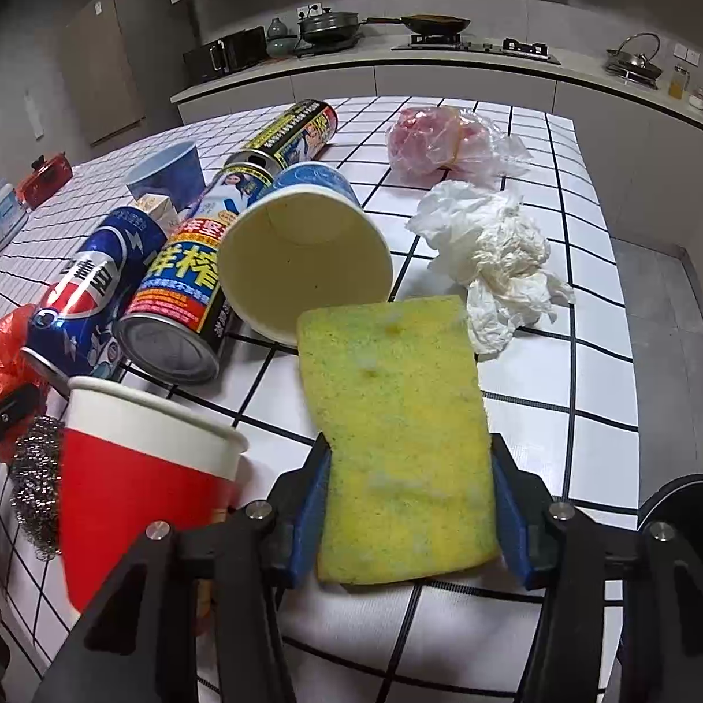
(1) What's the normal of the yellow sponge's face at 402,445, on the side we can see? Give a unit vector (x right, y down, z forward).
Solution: [-0.19, -0.48, -0.86]
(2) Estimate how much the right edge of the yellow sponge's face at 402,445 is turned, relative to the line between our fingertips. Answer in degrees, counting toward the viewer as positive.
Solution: 3
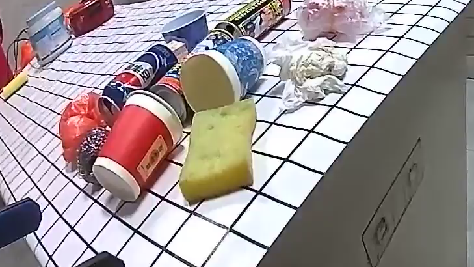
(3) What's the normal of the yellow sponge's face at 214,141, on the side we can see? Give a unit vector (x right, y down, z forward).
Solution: [-0.35, -0.78, -0.52]
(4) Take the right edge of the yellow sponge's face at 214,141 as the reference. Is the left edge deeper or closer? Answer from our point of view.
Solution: deeper
